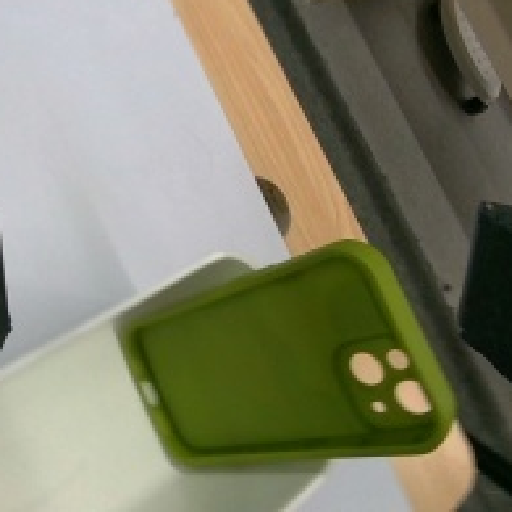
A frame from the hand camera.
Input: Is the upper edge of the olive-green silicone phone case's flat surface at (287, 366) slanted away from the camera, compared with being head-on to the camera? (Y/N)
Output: N
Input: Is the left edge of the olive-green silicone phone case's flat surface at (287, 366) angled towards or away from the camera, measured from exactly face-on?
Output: Away.
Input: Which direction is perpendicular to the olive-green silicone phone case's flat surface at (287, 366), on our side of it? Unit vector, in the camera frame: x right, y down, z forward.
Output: [-0.56, 0.33, -0.76]
